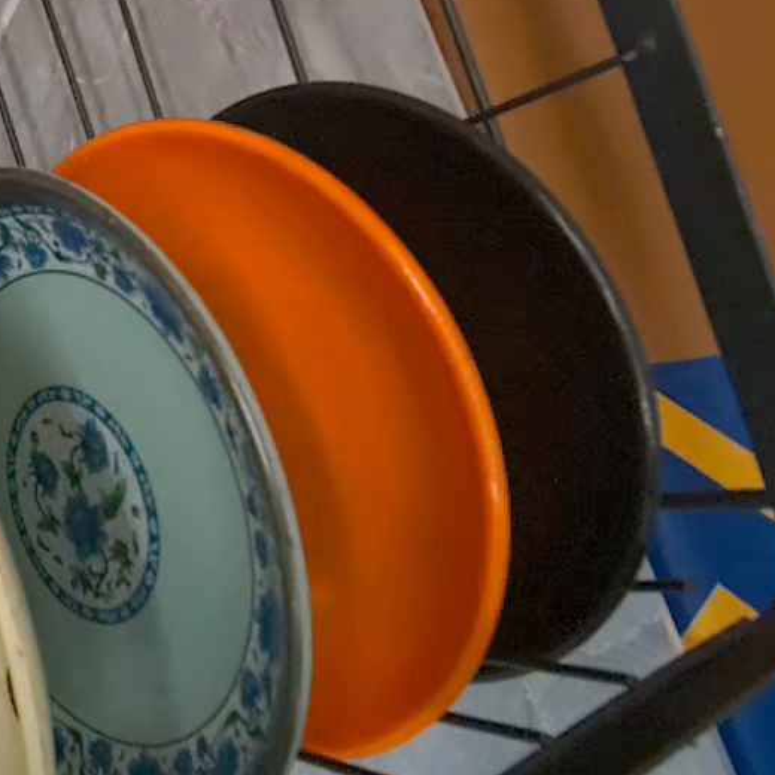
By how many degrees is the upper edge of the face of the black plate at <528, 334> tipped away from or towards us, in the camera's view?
Towards us by 8 deg.
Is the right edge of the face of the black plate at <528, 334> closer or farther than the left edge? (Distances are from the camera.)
Closer.
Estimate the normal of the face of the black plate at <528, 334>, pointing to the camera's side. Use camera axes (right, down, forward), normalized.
(-0.34, 0.17, -0.93)
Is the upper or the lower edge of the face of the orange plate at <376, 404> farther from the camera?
The lower edge.
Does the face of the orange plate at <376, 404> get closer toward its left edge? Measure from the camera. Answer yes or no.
No.
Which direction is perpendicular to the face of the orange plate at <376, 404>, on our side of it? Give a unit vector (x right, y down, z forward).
(-0.41, 0.21, -0.89)
